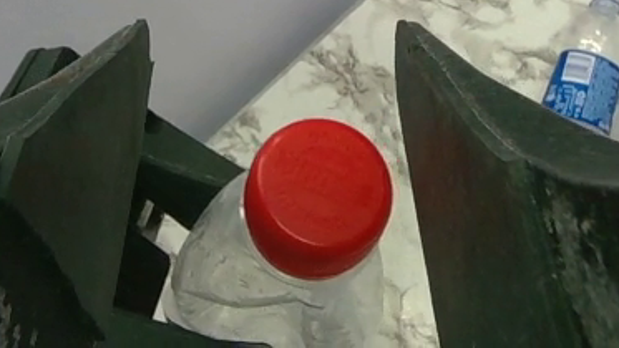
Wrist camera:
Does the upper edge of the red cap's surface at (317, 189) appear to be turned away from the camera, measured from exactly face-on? yes
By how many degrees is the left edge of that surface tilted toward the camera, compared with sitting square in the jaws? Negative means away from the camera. 0
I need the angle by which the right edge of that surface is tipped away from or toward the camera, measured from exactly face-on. 0 deg
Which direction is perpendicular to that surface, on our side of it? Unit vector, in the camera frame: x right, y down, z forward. [-0.01, -0.48, -0.88]
